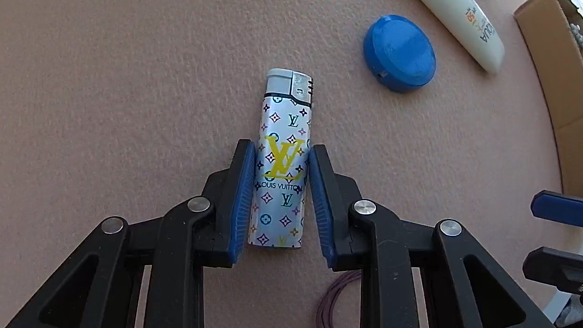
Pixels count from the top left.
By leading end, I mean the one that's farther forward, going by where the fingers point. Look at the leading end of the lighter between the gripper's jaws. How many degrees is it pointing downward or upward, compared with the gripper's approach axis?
up by 48 degrees

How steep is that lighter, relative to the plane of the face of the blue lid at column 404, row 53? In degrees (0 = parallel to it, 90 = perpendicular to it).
1 degree

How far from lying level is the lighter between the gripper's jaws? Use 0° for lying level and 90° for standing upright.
0 degrees

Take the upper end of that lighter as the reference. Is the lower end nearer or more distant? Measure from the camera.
nearer

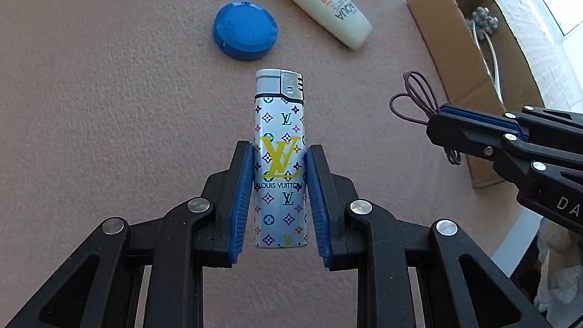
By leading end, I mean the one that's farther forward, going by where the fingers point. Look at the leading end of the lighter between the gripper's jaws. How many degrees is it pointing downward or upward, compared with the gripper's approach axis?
up by 49 degrees

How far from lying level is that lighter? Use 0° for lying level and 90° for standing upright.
3 degrees

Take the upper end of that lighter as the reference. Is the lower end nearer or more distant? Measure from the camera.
nearer

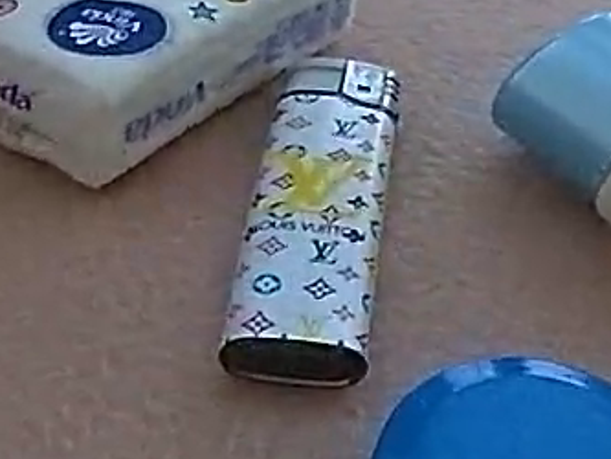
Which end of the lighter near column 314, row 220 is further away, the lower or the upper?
upper

